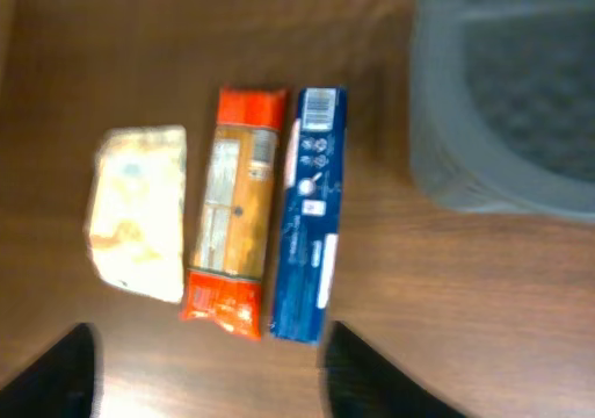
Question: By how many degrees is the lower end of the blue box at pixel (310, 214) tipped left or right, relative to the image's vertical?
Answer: 5° left

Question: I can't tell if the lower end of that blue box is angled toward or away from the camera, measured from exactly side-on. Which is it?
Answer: toward the camera

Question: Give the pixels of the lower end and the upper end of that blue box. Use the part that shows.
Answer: (297, 341) and (322, 87)

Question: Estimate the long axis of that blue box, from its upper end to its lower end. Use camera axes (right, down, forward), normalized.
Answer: (-0.10, 0.98, -0.17)

